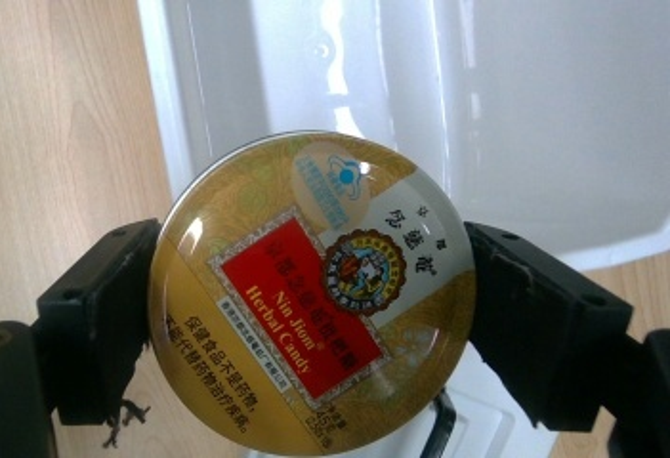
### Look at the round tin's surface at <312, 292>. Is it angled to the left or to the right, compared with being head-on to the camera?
Right.

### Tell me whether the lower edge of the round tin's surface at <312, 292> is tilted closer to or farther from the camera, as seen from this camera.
Farther.

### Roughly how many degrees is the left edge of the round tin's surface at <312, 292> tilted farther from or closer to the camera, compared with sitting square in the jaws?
Closer by 2 degrees.

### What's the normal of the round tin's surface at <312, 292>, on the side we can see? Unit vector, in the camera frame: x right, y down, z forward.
(0.21, 0.12, -0.97)

